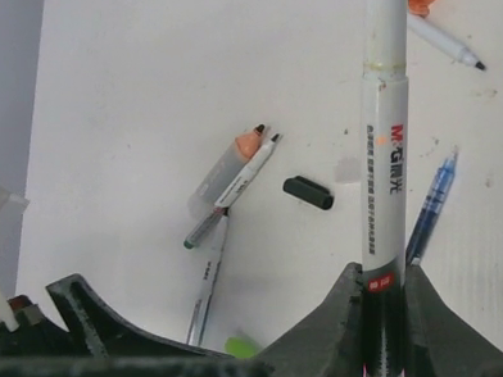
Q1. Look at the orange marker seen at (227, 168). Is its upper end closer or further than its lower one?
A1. Closer.

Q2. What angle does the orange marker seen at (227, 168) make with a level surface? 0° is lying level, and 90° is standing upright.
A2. 1°.

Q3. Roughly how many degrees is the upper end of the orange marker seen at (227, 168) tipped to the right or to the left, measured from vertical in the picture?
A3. To the right by 40°.

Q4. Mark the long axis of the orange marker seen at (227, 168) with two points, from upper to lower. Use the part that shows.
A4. (263, 124) and (190, 213)

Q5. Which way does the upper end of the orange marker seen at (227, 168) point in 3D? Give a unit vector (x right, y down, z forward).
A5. x=0.56, y=-0.65, z=-0.52

